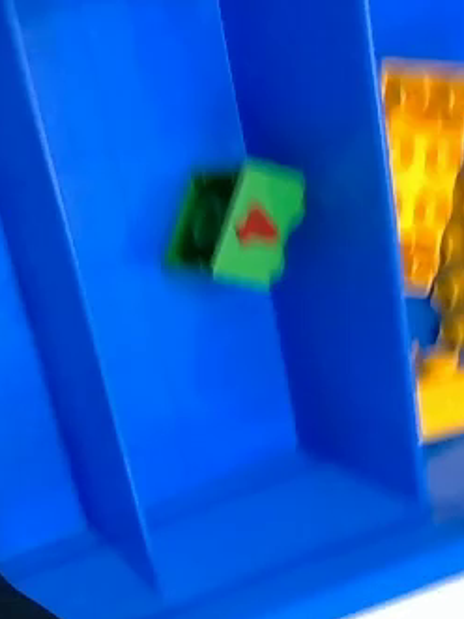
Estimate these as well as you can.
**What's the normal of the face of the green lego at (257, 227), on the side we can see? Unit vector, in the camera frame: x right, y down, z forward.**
[0.52, 0.12, -0.84]

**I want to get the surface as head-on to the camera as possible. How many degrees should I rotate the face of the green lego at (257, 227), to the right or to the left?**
turn it to the left by 33 degrees

